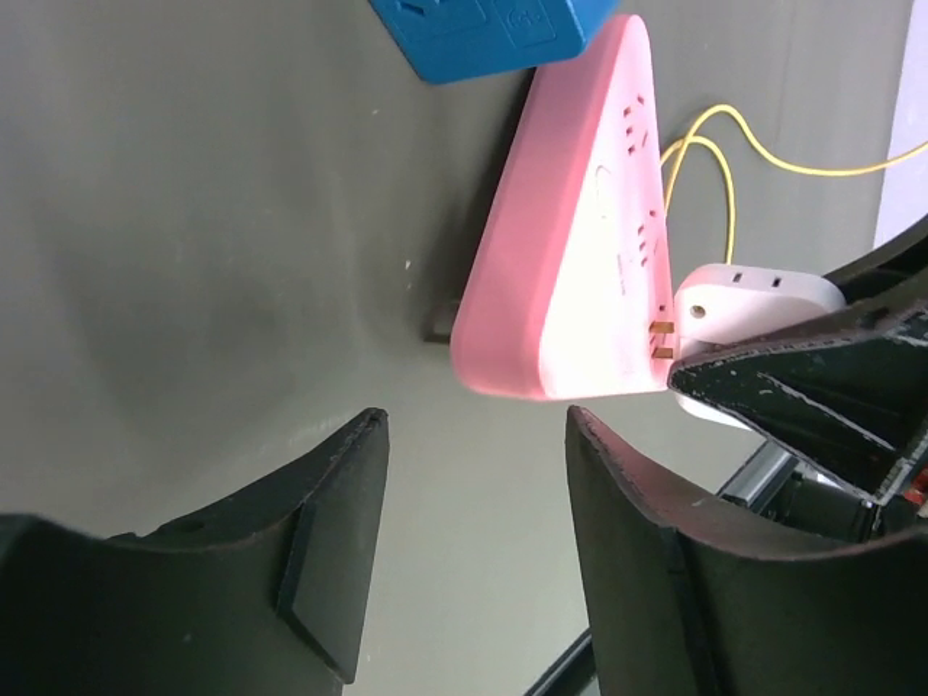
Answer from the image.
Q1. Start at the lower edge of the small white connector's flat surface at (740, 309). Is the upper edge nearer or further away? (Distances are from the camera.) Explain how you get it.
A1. Normal (right, down, forward): x=-0.45, y=0.60, z=-0.66
Result: Nearer

